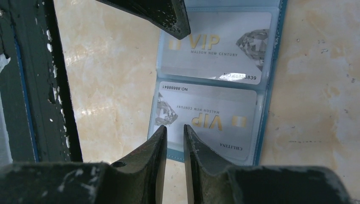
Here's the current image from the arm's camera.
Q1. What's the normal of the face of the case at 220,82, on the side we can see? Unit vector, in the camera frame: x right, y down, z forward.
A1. [-0.35, 0.08, -0.93]

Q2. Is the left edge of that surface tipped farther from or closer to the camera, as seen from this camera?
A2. Farther

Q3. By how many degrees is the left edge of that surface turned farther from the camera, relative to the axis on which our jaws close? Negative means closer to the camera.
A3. 21

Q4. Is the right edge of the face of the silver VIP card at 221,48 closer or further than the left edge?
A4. Closer

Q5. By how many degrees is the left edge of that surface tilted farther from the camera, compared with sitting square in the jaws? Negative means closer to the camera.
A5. 21

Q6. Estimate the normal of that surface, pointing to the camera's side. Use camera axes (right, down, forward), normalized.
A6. [-0.36, 0.07, -0.93]

